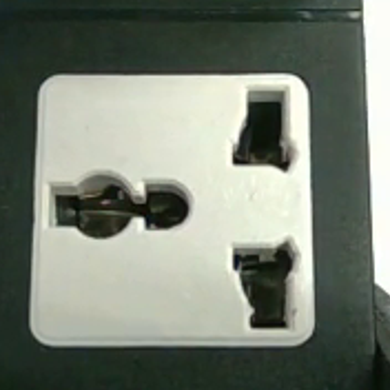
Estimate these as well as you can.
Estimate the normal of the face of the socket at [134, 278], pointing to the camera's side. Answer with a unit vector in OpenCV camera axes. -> (-0.01, -0.22, -0.98)
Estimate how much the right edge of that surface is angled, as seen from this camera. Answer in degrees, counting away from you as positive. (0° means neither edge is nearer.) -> -4
